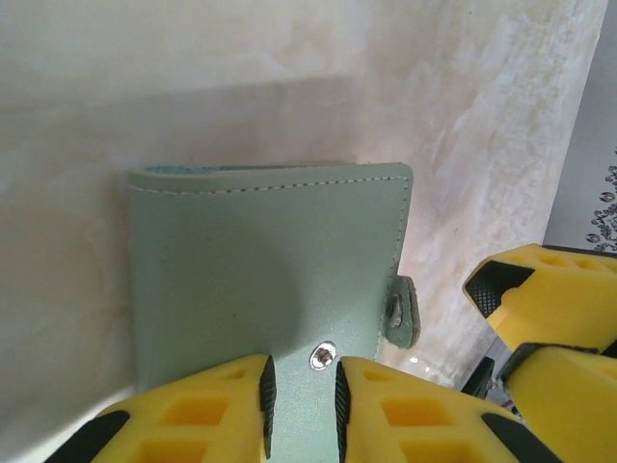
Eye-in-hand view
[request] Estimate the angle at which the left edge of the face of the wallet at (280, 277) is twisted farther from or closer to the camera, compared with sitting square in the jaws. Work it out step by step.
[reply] Normal (right, down, forward): [0.56, 0.30, -0.77]
Line between the fingertips: [1.00, 0.01, 0.01]
Result: 33 deg closer.
